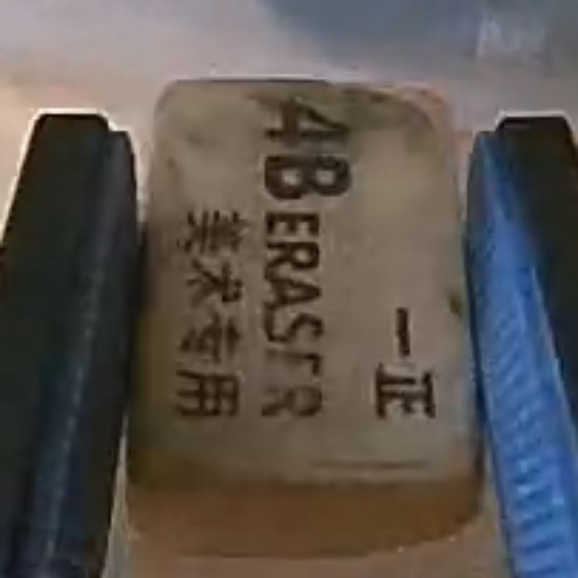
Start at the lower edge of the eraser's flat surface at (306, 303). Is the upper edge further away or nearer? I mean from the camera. Further away
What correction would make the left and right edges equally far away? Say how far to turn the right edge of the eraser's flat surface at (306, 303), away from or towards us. Turn it towards us by 5°
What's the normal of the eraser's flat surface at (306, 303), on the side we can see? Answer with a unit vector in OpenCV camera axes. x=0.06, y=-0.45, z=-0.89
